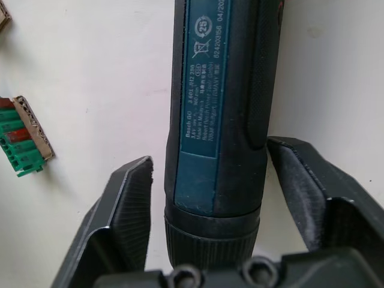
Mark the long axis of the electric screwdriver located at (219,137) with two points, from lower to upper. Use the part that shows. (210,270) and (228,0)
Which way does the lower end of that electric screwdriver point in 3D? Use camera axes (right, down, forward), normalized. [-0.04, 0.97, 0.26]
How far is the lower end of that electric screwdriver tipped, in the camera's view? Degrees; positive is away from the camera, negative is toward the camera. 17
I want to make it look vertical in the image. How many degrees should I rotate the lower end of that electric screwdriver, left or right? Turn it 4 degrees right
